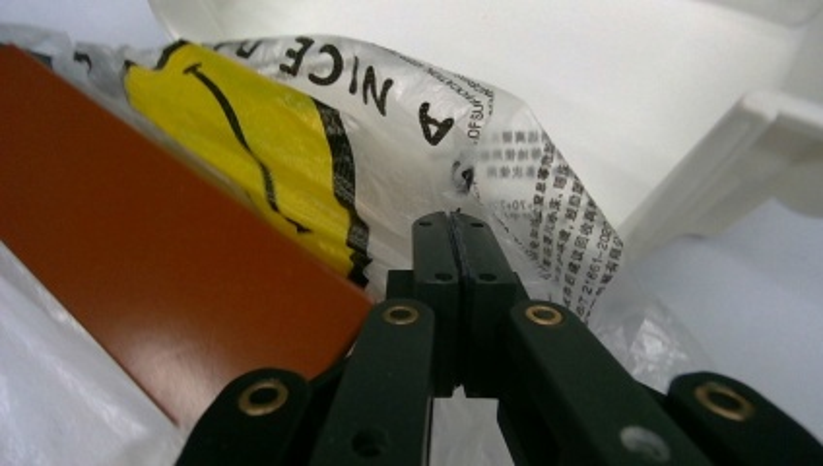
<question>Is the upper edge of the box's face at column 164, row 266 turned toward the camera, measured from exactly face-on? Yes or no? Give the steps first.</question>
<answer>Normal (right, down, forward): x=-0.04, y=-0.49, z=-0.87
Result: no</answer>
